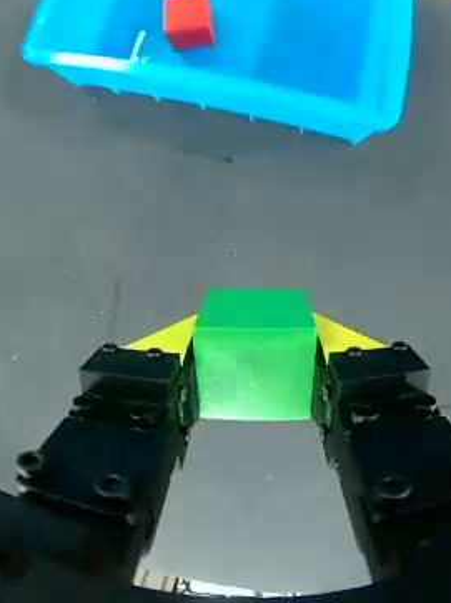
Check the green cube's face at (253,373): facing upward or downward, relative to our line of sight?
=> down
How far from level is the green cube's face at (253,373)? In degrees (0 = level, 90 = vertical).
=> 4°
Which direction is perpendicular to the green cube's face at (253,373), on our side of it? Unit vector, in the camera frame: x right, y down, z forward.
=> x=-0.11, y=0.33, z=-0.94
